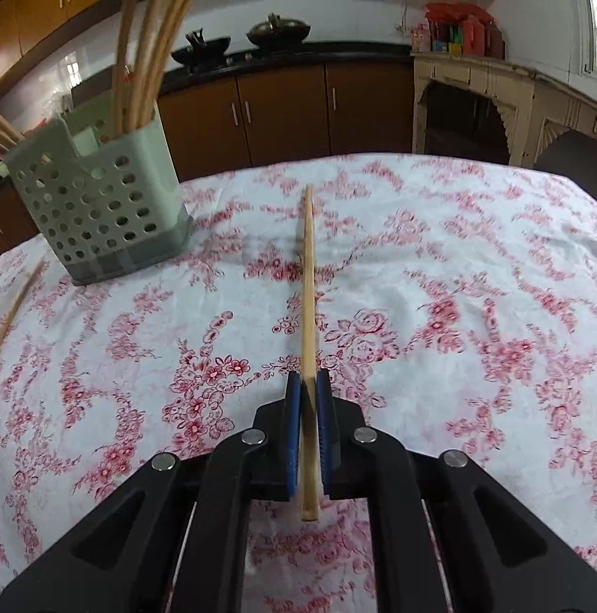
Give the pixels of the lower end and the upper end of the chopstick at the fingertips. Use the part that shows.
(309, 520) and (308, 186)
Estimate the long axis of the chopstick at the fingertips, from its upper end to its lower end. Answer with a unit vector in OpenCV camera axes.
[-0.02, 0.74, -0.67]
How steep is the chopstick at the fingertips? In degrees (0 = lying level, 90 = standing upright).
1°
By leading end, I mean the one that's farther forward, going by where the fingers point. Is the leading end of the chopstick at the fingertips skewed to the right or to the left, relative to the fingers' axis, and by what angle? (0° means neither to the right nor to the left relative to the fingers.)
0°
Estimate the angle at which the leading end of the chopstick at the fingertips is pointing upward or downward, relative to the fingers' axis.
33° up
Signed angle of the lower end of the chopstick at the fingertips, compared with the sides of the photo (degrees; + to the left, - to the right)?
0
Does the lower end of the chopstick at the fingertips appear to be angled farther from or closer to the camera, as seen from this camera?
closer
